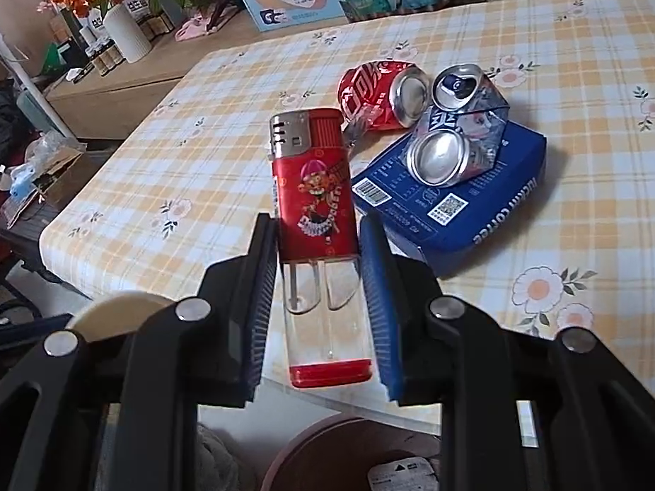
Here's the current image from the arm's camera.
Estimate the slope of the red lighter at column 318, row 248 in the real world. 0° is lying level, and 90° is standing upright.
31 degrees.
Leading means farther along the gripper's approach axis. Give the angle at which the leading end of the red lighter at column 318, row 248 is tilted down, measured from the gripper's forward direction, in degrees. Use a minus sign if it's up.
-52
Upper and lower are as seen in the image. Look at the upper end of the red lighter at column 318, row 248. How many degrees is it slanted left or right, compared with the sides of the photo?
Left by 5 degrees.
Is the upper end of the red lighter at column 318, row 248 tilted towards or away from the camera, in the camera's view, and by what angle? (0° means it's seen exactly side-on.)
Away from the camera by 7 degrees.
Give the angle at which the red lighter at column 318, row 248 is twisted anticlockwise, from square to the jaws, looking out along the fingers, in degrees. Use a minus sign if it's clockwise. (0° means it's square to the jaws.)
7
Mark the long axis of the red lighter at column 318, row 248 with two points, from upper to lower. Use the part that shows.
column 306, row 110 and column 331, row 385
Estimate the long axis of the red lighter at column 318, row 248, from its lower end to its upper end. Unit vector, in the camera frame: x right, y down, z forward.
(-0.09, -0.99, 0.12)
